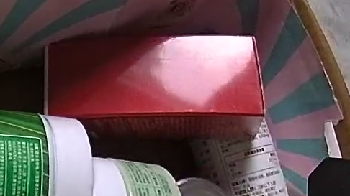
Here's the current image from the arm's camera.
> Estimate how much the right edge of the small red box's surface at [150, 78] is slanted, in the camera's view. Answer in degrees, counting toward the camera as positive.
5
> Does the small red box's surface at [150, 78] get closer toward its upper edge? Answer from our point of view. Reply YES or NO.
NO
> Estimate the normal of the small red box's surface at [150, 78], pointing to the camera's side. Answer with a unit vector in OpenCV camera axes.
x=-0.02, y=-0.35, z=-0.94
